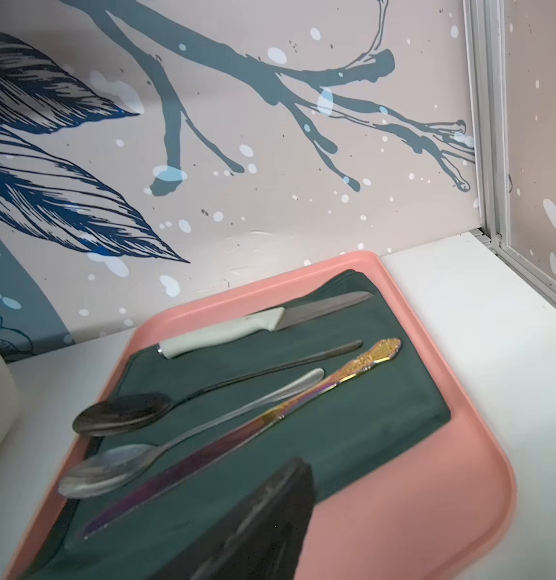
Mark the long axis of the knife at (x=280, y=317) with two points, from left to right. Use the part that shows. (x=158, y=348) and (x=372, y=294)
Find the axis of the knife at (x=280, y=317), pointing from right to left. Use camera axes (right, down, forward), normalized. (-0.95, 0.23, 0.22)
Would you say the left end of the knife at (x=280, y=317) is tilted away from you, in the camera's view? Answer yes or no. yes
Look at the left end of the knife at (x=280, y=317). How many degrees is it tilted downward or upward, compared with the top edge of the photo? 14° down
